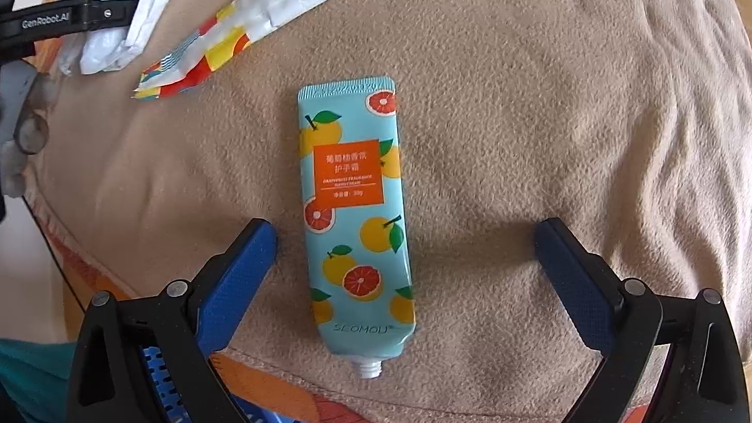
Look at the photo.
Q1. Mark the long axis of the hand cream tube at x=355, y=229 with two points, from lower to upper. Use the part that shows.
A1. x=375, y=378 and x=345, y=78

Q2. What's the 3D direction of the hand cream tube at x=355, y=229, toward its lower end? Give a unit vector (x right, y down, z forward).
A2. x=0.10, y=0.99, z=-0.10

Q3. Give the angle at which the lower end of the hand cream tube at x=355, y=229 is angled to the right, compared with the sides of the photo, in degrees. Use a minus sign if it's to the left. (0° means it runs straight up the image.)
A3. 6

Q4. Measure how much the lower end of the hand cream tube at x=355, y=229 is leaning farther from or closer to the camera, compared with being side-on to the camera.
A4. 3° closer to the camera.

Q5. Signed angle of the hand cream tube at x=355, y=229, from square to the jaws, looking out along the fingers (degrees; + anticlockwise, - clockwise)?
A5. 8

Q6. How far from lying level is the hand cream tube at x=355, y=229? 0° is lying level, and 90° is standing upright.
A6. 2°.

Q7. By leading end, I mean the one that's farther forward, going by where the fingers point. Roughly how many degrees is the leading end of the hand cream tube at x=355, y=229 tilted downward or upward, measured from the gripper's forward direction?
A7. 55° upward.

